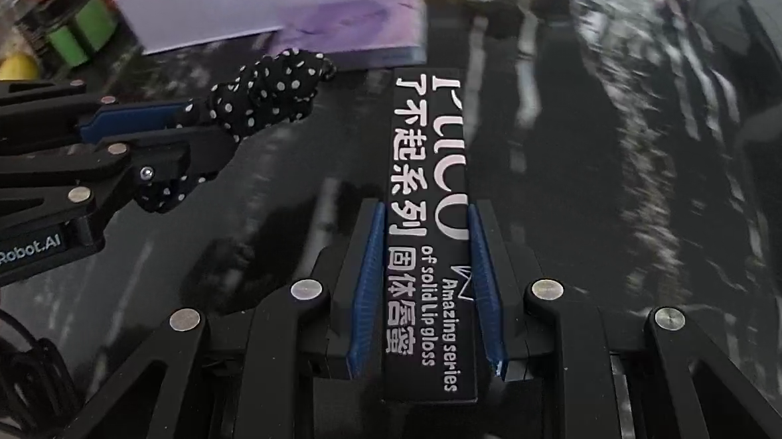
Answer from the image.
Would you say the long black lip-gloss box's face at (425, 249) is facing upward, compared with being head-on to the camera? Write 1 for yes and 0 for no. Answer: 1
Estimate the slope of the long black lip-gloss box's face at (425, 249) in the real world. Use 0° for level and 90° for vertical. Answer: 6 degrees
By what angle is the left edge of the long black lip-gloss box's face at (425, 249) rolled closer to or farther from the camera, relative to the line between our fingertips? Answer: 1 degree farther from the camera
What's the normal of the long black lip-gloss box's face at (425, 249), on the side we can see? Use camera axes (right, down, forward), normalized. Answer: x=-0.09, y=-0.40, z=-0.91
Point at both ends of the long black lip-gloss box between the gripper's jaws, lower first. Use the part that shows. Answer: (428, 405) and (426, 68)
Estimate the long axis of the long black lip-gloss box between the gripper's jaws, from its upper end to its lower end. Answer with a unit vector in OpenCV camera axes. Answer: x=-0.04, y=0.91, z=-0.40
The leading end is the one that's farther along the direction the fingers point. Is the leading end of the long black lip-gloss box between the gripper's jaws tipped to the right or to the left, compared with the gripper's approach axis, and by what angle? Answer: 0 degrees
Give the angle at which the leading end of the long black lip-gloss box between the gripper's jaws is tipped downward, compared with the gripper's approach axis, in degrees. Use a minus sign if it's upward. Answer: -35
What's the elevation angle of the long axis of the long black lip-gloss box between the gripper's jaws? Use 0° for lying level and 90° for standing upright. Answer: 2 degrees
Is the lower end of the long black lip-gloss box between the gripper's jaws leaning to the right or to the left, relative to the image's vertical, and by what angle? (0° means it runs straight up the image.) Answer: 0 degrees
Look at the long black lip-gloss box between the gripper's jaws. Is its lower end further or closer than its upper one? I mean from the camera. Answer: closer
